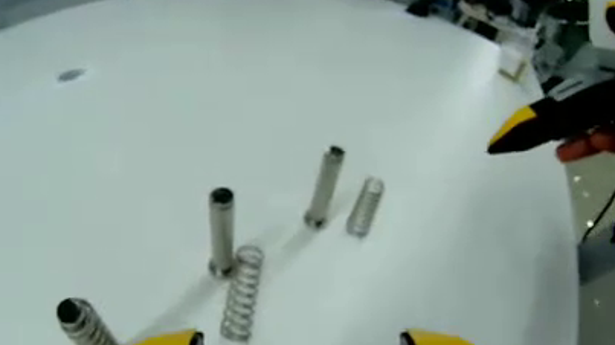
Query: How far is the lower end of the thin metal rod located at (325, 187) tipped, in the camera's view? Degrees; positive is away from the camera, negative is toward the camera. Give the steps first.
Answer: Ends: lower (312, 228); upper (336, 146)
Axis, upper to lower (right, down, forward): [-0.18, 0.77, 0.61]
Result: 40
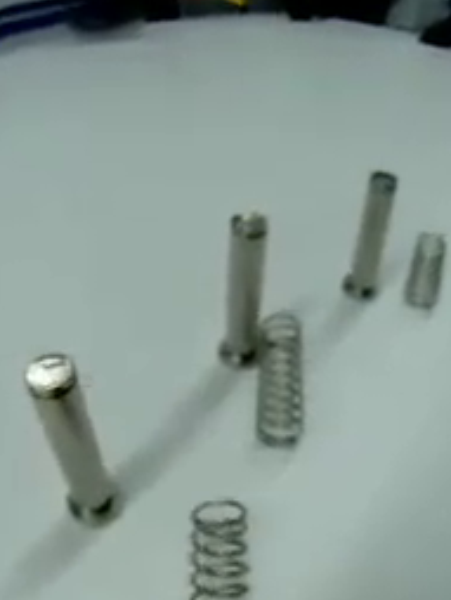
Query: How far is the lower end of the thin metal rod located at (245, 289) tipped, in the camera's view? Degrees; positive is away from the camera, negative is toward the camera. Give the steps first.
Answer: Ends: lower (239, 365); upper (250, 213)
Axis, upper to lower (right, down, forward): [-0.03, 0.79, 0.62]
Result: 38
